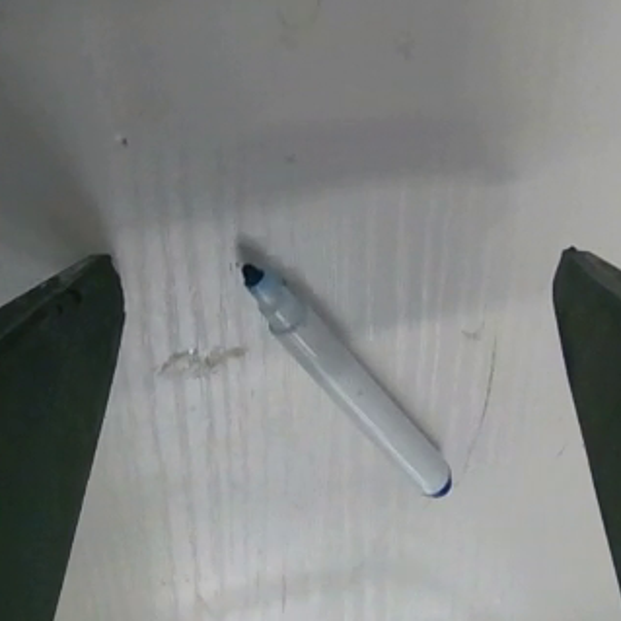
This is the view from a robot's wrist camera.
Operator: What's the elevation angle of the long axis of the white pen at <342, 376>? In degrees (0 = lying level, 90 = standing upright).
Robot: 0 deg
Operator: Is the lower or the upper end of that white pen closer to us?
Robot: the upper end
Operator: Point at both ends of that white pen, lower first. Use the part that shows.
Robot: <448, 491> and <242, 267>
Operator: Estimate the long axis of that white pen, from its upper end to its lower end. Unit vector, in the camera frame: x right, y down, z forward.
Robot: x=0.51, y=0.57, z=0.64
